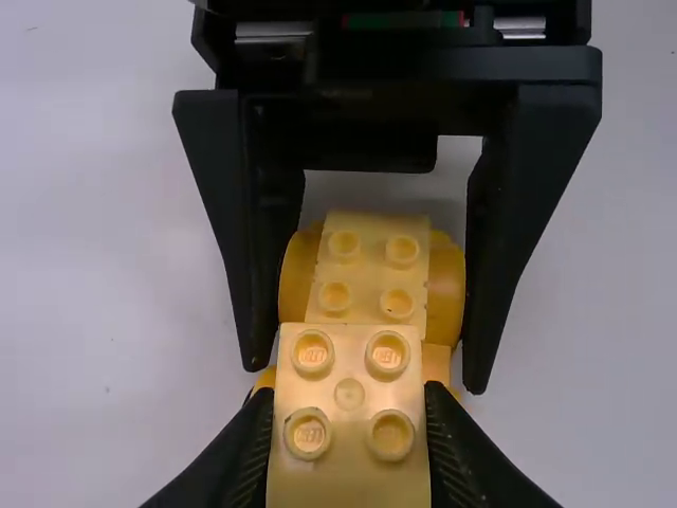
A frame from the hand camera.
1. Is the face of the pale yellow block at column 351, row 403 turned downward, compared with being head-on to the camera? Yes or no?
no
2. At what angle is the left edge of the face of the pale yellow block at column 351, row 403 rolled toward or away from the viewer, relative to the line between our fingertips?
away from the viewer by 2°
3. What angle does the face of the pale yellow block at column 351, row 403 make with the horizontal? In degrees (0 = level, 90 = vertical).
3°
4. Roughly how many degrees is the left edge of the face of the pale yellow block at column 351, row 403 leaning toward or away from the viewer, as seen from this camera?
away from the viewer by 1°
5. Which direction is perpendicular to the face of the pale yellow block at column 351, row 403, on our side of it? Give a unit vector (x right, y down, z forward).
(-0.05, -0.48, -0.88)
